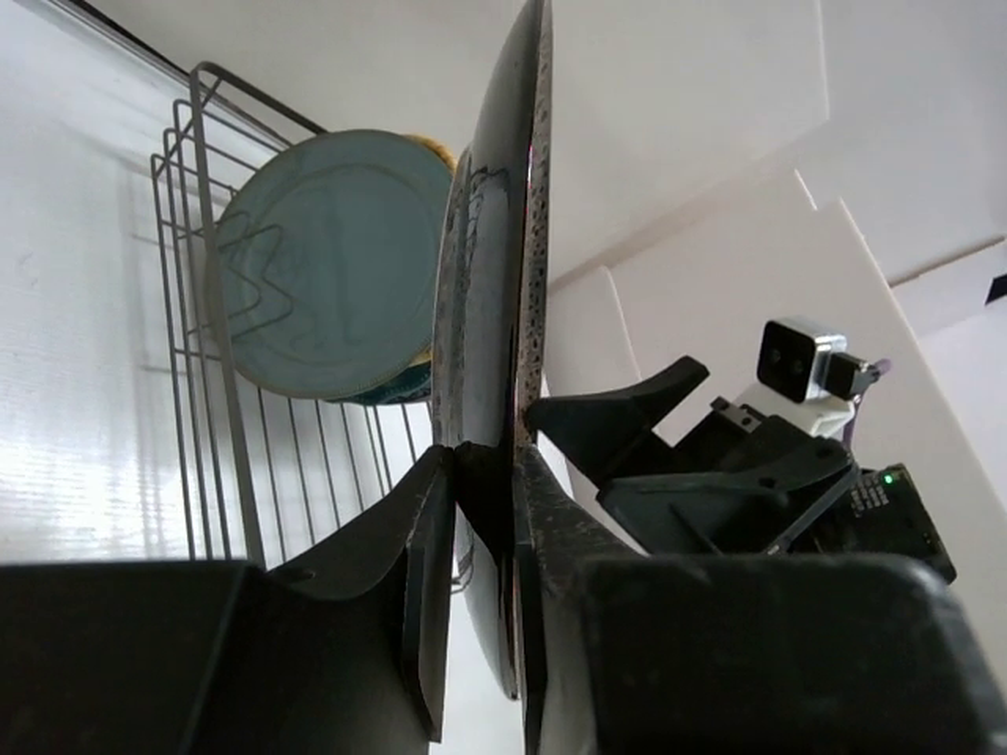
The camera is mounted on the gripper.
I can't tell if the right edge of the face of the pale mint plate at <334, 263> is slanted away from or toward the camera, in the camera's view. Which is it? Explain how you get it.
Normal (right, down, forward): x=-0.16, y=-0.22, z=-0.96
Result: Toward
